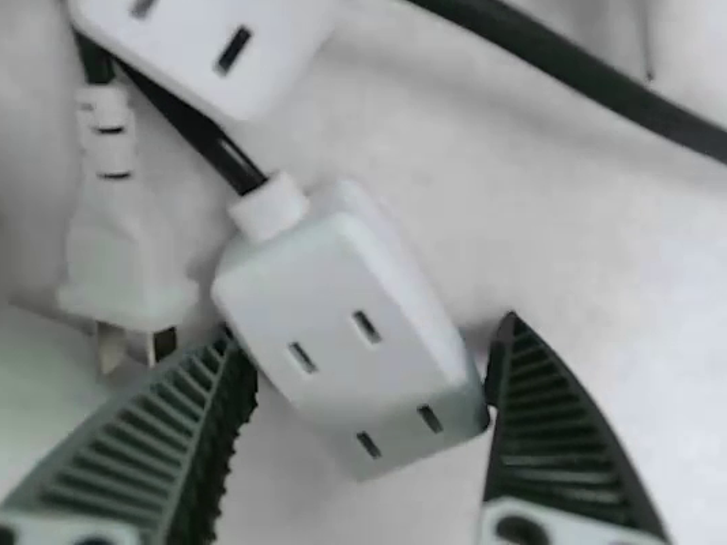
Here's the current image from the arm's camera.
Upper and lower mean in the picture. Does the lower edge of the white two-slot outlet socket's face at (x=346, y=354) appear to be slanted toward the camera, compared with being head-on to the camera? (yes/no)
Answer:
no
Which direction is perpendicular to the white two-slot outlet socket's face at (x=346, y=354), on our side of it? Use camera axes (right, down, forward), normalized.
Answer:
(0.00, 0.55, -0.84)
